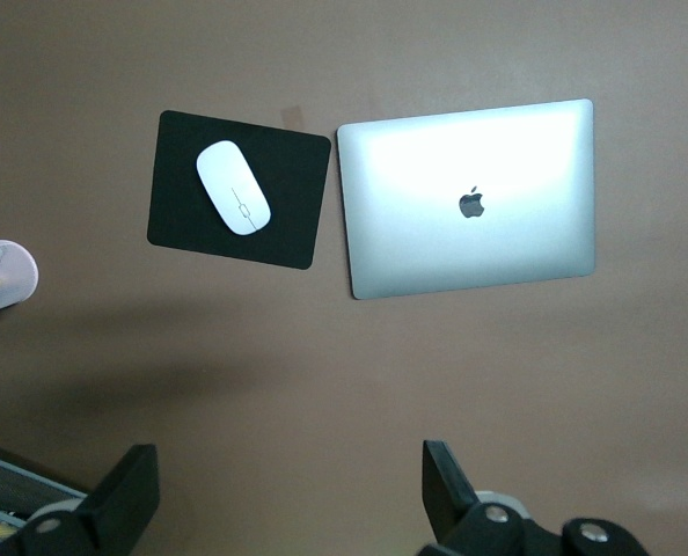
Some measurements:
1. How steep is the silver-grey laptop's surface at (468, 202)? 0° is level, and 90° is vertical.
1 degree
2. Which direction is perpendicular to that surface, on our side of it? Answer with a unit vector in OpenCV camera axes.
[0.06, 0.16, -0.99]
